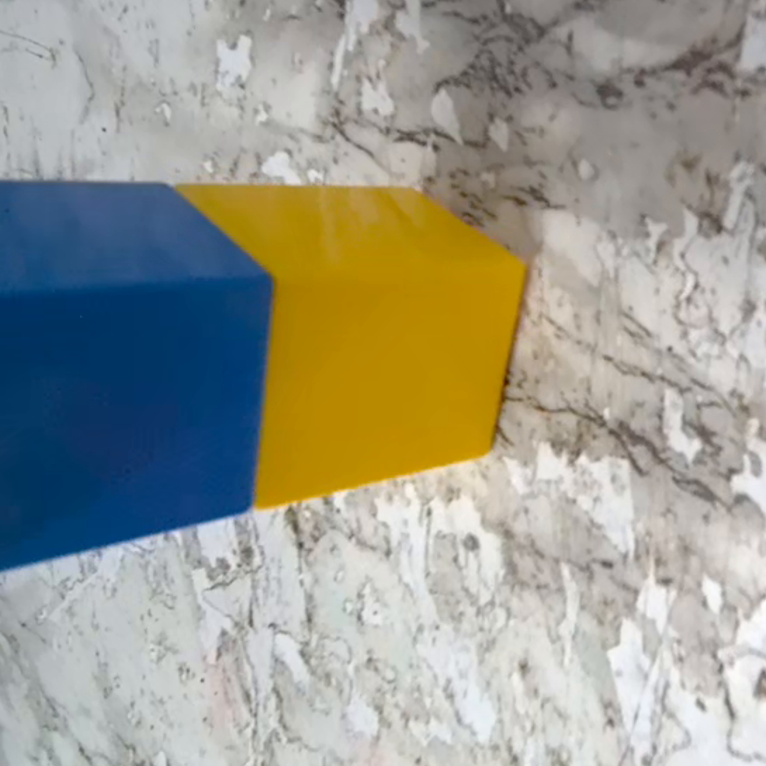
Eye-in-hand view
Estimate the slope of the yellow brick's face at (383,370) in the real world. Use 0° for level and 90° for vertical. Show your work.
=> Normal (right, down, forward): (0.54, 0.42, -0.73)
Up: (-0.83, 0.10, -0.55)
Result: 89 degrees
